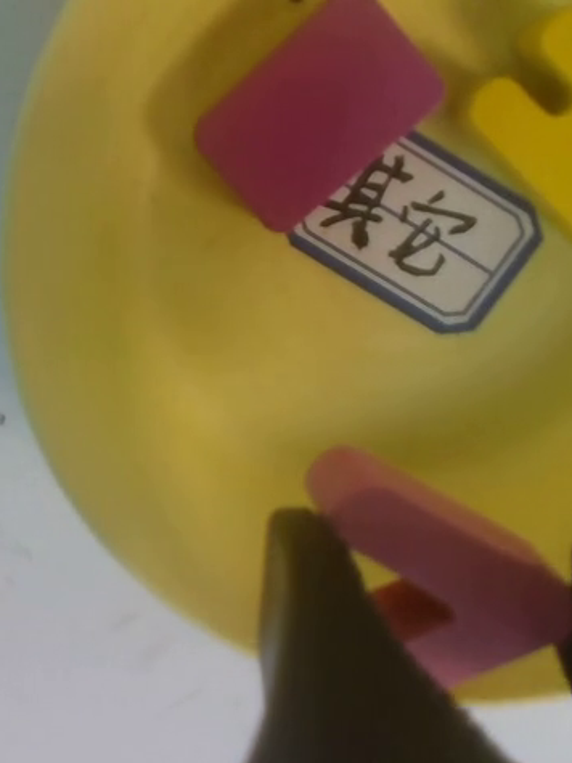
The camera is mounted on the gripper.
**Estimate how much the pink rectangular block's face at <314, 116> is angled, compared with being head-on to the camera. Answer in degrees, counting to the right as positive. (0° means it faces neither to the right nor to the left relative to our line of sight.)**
5

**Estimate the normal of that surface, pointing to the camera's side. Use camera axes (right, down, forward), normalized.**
[0.06, 0.24, -0.97]

